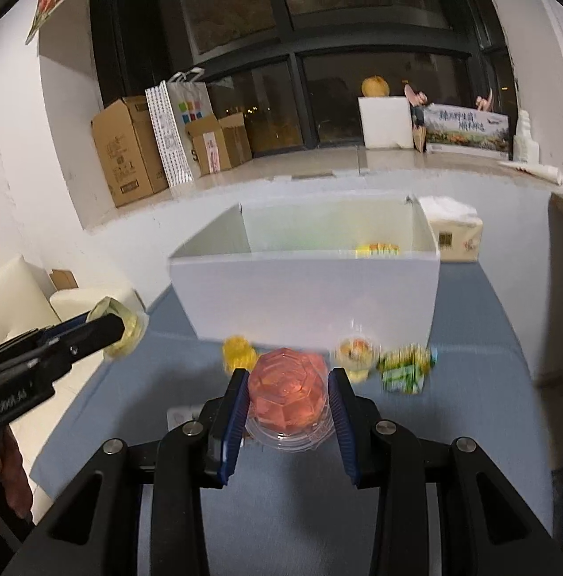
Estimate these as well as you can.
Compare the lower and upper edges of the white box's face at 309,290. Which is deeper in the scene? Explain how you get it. Normal (right, down, forward): (-0.29, 0.60, -0.75)
Result: The lower edge
